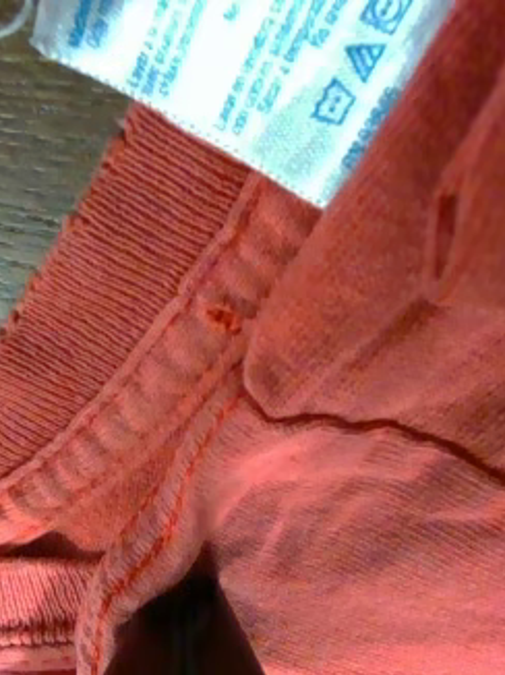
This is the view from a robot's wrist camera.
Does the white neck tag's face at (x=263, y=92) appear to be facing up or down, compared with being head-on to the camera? Down.
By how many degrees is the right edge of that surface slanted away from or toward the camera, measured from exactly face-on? Toward by 13°.
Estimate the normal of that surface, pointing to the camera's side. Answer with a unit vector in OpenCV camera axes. (-0.24, 0.45, -0.86)
